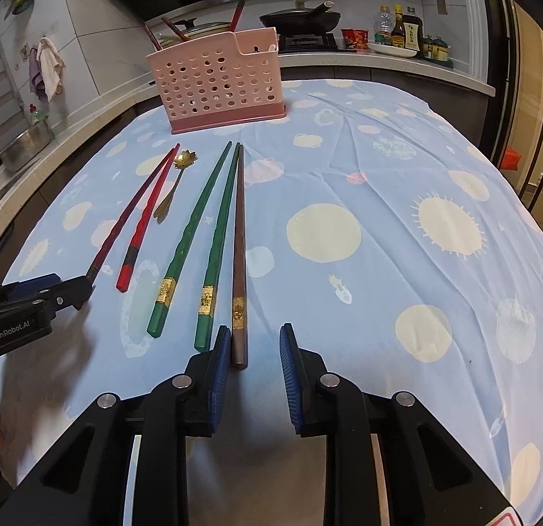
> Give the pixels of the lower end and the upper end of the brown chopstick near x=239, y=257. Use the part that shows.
x=240, y=370 and x=241, y=144
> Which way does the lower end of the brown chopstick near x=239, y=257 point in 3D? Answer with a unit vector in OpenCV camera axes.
(0.07, 0.78, -0.62)
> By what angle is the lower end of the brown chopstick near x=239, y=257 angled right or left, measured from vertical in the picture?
0°
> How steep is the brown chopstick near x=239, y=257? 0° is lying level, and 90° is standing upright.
0°
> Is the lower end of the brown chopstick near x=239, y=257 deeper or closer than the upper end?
closer
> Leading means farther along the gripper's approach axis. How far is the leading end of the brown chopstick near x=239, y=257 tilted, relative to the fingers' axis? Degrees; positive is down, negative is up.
-38
